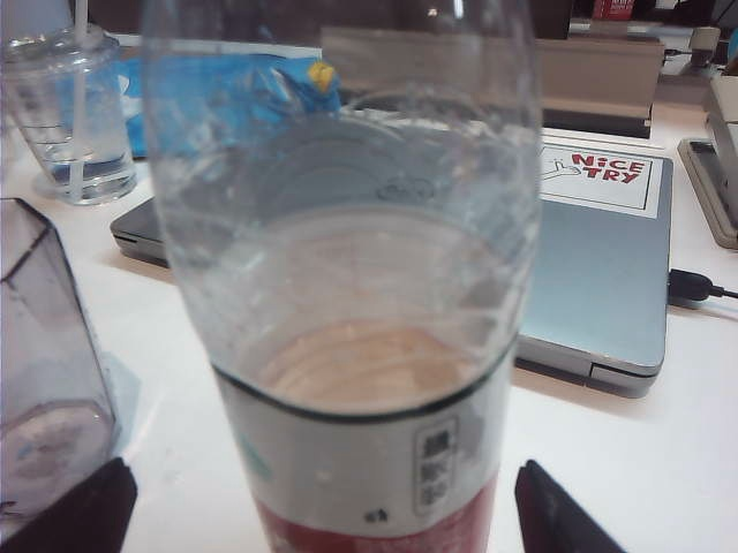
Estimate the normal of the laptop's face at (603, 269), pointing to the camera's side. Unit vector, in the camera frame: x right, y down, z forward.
[-0.05, -0.80, -0.60]
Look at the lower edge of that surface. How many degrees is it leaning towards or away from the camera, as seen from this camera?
55° towards
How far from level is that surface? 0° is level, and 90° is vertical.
0°
